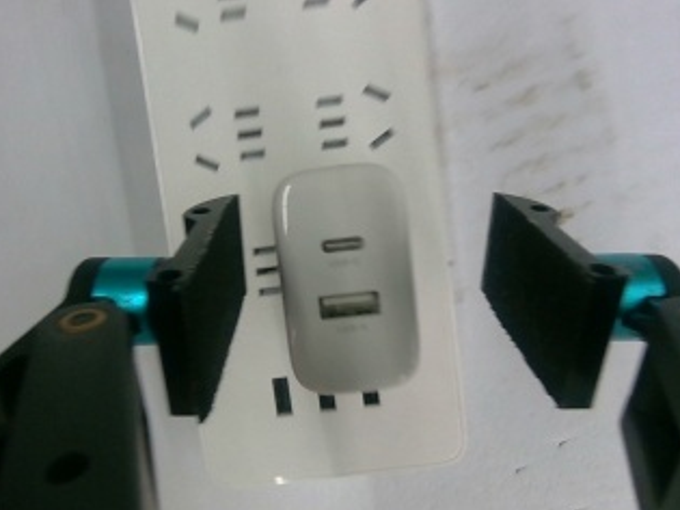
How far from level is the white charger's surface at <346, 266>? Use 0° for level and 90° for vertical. 6 deg
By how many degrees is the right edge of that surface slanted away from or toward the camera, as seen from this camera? 4 deg away from the camera
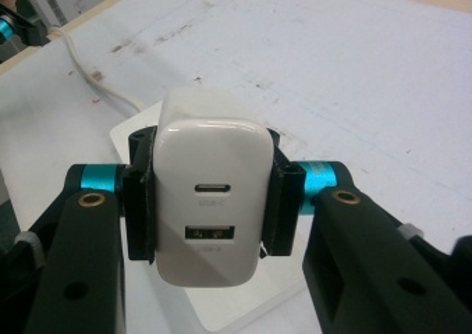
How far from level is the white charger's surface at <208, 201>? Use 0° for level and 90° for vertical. 57 deg
